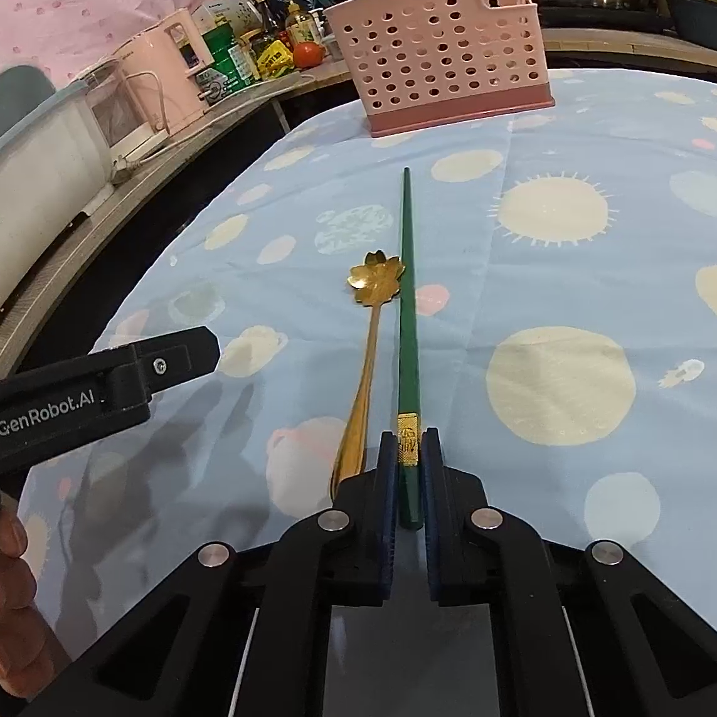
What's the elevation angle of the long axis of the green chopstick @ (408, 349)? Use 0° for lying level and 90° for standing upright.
1°
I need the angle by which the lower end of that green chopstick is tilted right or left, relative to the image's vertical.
right by 1°
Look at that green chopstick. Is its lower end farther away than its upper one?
no
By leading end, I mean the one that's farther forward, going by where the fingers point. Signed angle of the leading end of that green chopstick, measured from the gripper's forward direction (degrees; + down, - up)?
-34
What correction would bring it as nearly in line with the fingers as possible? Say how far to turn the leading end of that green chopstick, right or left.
turn it right by 1°
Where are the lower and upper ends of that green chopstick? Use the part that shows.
(411, 529) and (406, 168)
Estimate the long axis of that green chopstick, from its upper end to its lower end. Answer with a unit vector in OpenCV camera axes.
x=-0.07, y=0.77, z=-0.63
